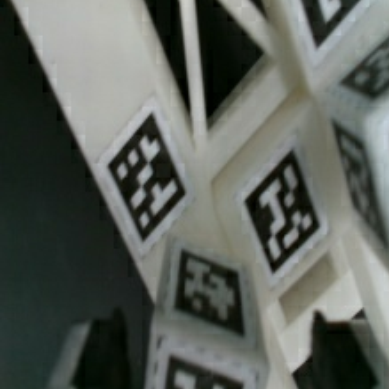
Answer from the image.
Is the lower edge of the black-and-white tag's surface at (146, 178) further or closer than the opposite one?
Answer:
further
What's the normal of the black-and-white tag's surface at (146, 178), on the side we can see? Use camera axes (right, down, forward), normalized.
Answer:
x=-0.02, y=0.33, z=-0.94
